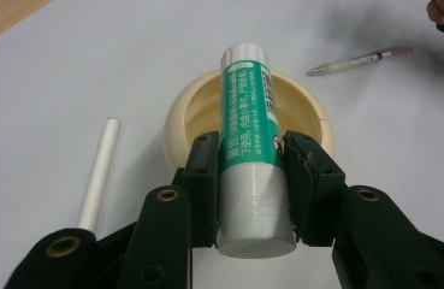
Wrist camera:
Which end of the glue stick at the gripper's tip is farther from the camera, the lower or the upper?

upper

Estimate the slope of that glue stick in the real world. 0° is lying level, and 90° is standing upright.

5°

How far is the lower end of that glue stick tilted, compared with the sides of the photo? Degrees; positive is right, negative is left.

4

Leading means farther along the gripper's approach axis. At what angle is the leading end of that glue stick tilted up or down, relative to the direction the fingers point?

42° up

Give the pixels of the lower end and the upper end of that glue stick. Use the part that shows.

(256,258) and (243,43)

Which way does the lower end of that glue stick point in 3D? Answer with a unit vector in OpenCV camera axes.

[0.00, 0.86, -0.52]

